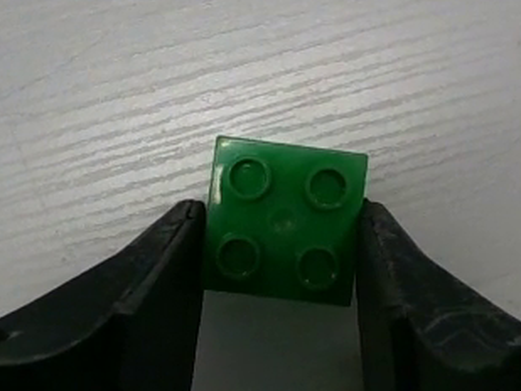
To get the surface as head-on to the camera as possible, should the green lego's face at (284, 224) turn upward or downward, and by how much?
turn it up by 8 deg
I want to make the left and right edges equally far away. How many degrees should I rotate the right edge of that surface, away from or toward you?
turn it away from me by 2 deg
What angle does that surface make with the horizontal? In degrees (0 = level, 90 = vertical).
6 deg
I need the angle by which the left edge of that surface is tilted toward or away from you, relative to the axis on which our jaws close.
0 deg
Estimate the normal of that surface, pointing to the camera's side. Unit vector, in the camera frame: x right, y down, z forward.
[-0.07, 0.09, -0.99]
